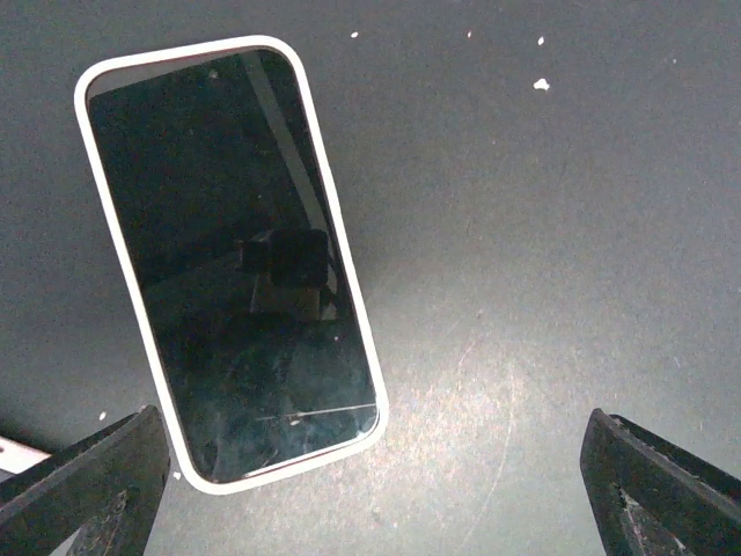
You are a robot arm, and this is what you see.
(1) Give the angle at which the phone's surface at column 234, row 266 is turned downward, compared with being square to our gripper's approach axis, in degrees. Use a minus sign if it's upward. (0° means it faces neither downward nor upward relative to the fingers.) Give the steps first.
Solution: Normal (right, down, forward): [0.20, 0.02, -0.98]
Fingers: [0.02, -0.43, 0.90]
Result: -24
